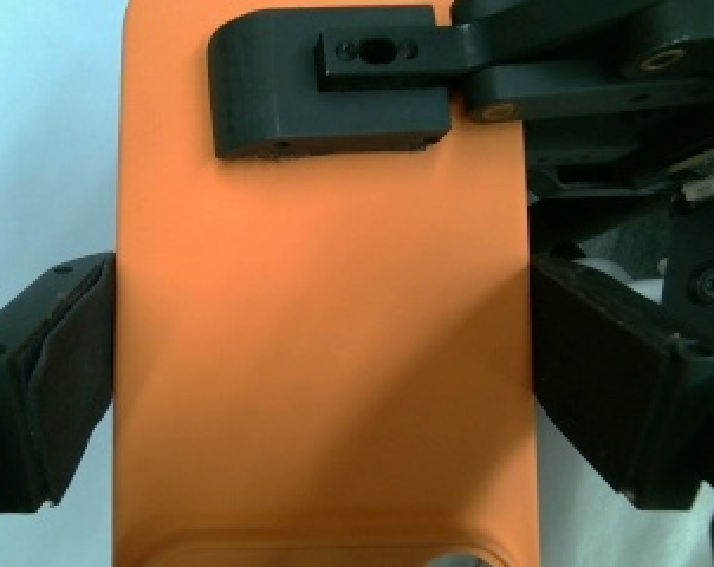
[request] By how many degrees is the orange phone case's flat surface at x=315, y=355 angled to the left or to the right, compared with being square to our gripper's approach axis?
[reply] right by 2 degrees
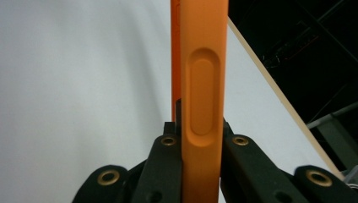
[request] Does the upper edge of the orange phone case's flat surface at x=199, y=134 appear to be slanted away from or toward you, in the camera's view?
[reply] toward
